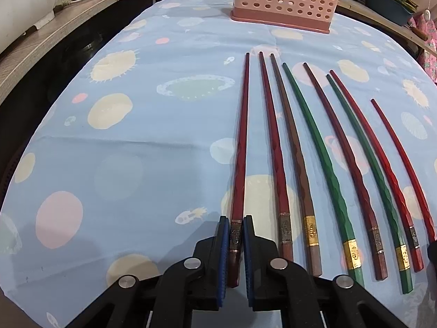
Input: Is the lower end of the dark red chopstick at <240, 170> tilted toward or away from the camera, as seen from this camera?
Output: toward
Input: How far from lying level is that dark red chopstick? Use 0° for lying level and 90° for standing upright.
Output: 0°
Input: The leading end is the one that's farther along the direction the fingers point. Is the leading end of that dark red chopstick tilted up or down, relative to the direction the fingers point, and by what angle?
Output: 43° up
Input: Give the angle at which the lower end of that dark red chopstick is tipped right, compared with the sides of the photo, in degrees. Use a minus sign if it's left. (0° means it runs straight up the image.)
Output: -4
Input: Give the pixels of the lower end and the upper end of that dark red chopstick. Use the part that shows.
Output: <231, 287> and <247, 52>
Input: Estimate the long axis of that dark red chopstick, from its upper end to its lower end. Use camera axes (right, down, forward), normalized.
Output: [-0.11, 0.84, -0.53]
